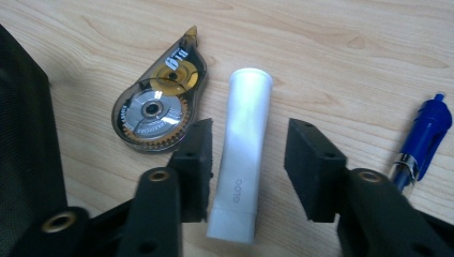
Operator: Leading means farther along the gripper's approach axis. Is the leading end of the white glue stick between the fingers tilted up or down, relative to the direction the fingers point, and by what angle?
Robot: 54 degrees up
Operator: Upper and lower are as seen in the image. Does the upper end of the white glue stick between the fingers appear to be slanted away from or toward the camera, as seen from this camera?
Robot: away
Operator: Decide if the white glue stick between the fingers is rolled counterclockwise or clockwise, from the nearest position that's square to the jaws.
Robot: clockwise
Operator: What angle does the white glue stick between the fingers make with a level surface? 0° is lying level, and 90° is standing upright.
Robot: 10 degrees
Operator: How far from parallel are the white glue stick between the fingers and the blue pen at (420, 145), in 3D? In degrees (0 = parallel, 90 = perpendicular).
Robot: 31 degrees
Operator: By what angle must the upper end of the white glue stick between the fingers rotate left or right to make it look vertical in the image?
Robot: turn it 7 degrees left
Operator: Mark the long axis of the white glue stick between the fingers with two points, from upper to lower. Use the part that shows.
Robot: (253, 68) and (232, 241)
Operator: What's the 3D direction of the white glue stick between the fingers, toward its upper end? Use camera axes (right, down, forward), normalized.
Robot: (0.14, -0.94, 0.31)
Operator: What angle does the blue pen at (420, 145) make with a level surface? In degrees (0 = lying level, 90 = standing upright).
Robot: 2 degrees
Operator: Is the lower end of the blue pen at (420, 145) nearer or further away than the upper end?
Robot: nearer
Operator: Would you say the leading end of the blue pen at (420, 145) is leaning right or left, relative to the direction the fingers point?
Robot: right
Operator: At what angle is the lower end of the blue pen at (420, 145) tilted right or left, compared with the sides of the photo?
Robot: 26 degrees left
